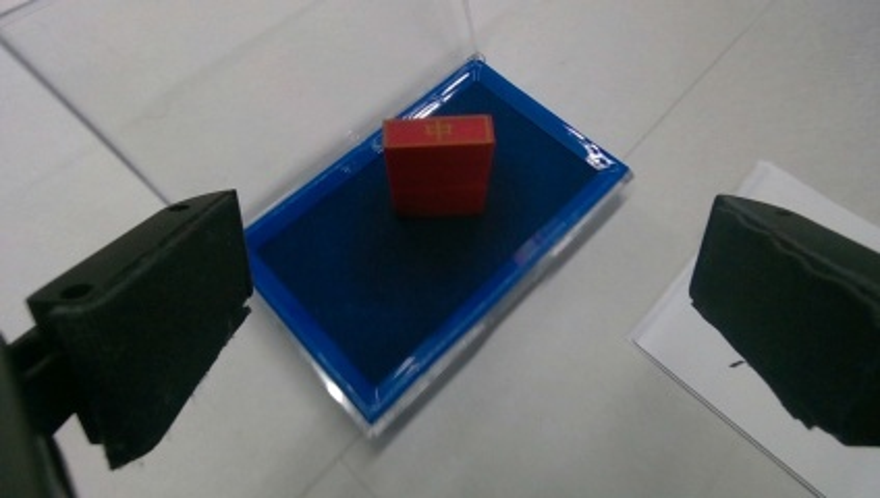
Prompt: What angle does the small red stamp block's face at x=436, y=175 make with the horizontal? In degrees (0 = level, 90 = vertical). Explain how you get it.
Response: Normal (right, down, forward): x=0.03, y=0.90, z=-0.44
Up: x=-0.01, y=-0.42, z=-0.91
Result: 89°.

